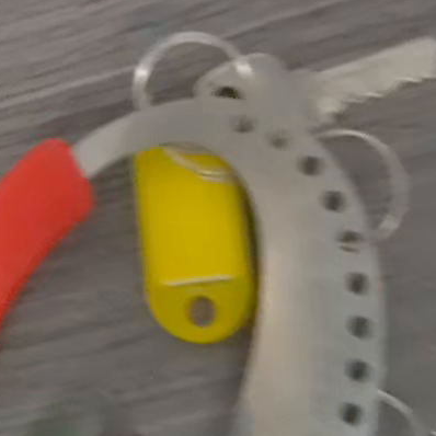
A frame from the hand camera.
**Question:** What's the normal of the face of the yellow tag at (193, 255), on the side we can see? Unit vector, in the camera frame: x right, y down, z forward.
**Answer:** (0.04, 0.00, -1.00)

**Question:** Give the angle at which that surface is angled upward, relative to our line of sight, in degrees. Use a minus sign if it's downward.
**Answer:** -2

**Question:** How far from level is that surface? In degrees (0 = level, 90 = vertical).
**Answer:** 7°

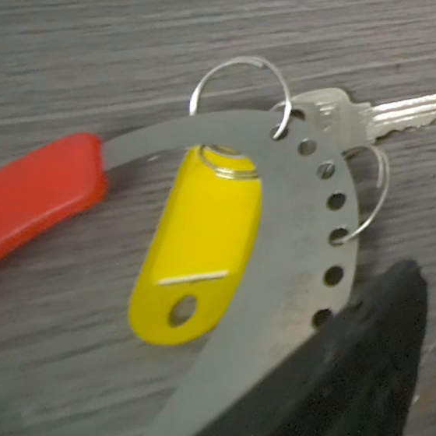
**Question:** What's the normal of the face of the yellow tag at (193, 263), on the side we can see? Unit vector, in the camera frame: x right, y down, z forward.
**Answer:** (-0.46, -0.29, -0.84)

